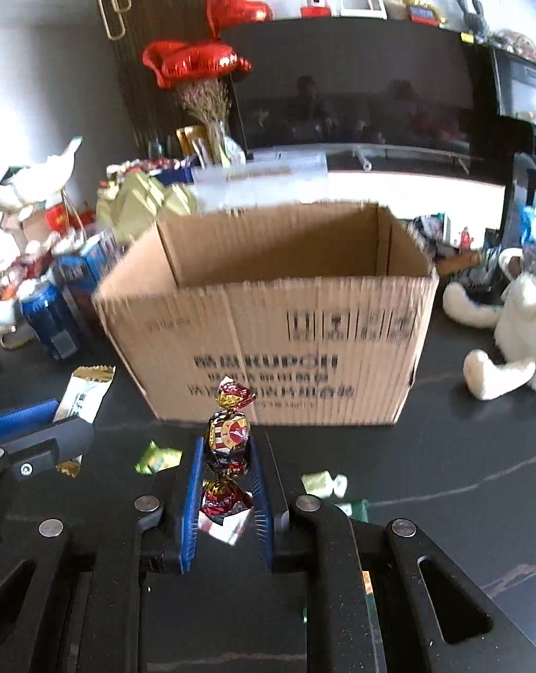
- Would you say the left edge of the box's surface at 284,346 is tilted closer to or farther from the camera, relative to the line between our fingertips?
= Farther from the camera
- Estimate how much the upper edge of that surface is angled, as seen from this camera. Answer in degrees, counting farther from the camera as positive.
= -45
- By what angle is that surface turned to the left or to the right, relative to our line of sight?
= To the left by 4 degrees
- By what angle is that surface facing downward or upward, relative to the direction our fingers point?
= Downward by 33 degrees
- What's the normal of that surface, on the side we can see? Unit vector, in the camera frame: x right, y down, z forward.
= [-0.09, 0.68, -0.73]
